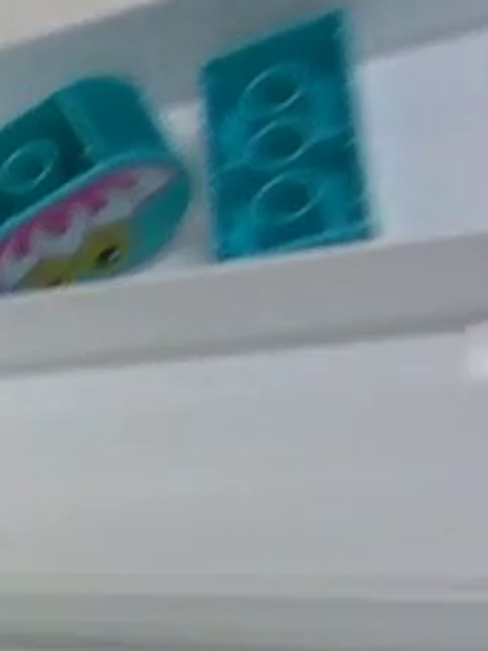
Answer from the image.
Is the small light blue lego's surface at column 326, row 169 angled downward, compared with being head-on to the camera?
No
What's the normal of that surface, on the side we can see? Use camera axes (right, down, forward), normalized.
[-0.20, -0.51, -0.84]
